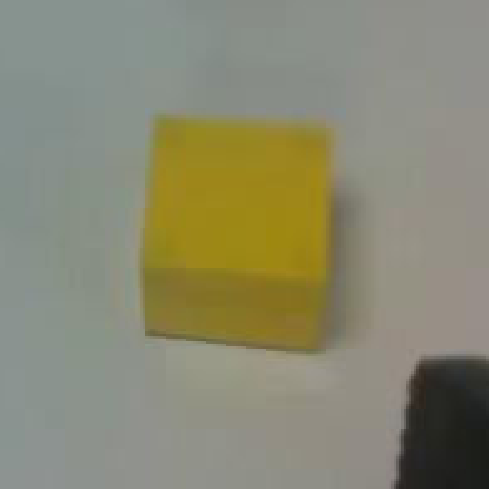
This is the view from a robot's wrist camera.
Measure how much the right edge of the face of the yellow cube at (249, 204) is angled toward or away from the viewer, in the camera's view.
2 degrees away from the viewer.
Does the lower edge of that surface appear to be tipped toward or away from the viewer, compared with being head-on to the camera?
Toward the viewer.
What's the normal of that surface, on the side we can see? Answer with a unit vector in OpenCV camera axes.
[0.03, -0.48, -0.88]
